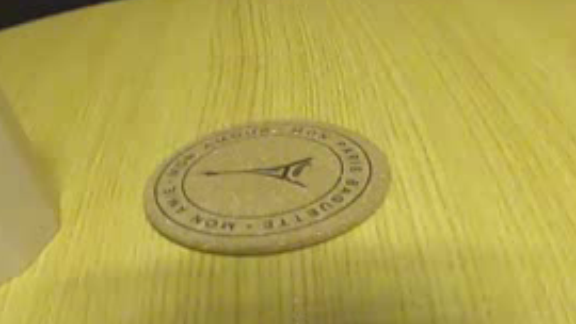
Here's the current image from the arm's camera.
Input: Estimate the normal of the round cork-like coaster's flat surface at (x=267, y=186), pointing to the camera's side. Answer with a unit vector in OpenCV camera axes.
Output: x=-0.14, y=-0.80, z=-0.58
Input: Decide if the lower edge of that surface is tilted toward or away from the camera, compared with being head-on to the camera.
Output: Toward the camera
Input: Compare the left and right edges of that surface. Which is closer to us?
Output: The right edge
